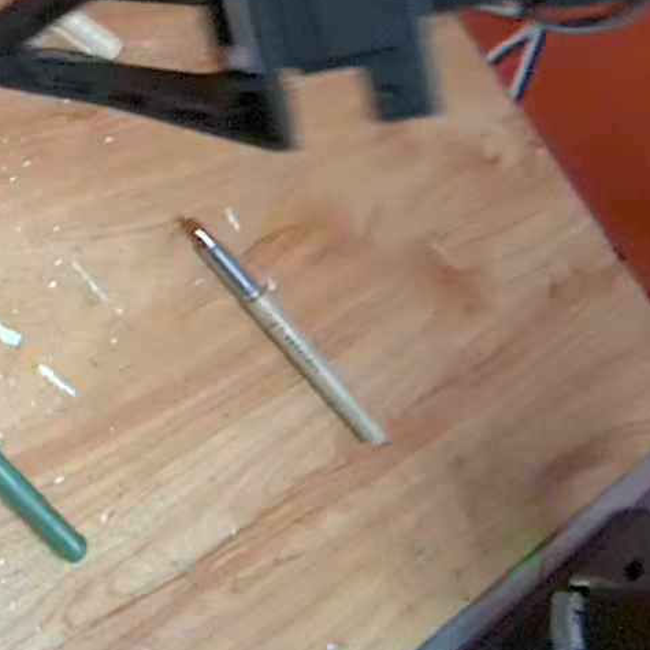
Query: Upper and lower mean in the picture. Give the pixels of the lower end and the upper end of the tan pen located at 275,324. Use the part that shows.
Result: 380,445 and 183,217
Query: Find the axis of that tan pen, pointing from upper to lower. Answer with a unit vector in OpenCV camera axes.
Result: (0.58, 0.74, 0.34)
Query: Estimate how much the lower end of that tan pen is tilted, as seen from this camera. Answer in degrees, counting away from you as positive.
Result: 19
